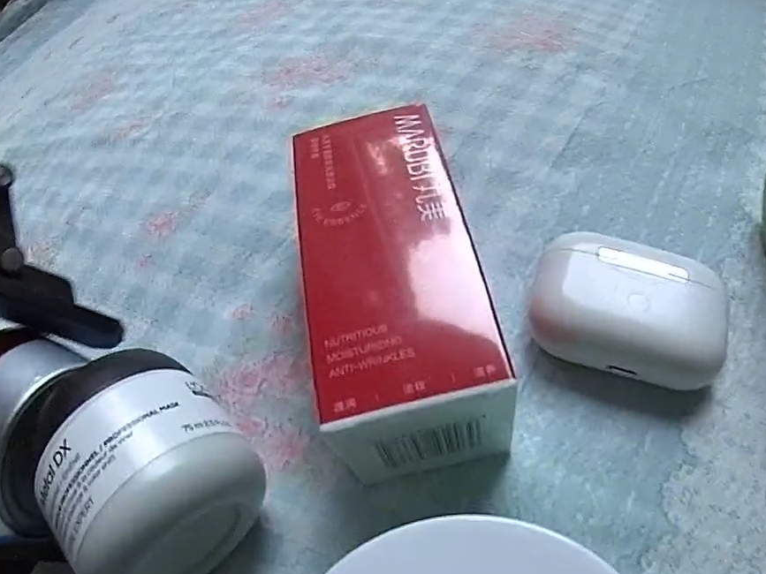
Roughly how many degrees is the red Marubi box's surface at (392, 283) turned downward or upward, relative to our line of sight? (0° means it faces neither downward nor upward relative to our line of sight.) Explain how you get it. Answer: Normal (right, down, forward): (-0.18, -0.55, -0.81)
Result: Upward by 34 deg.
